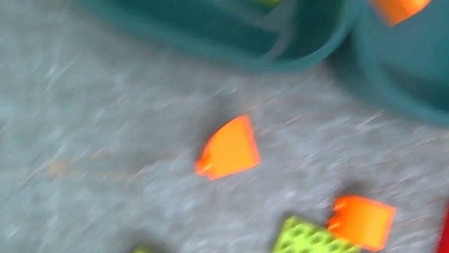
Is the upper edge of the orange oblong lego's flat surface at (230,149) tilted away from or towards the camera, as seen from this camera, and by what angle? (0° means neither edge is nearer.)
Away by 2°

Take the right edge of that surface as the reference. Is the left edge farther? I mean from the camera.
No

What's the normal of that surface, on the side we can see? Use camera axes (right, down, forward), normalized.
(0.18, -0.08, -0.98)

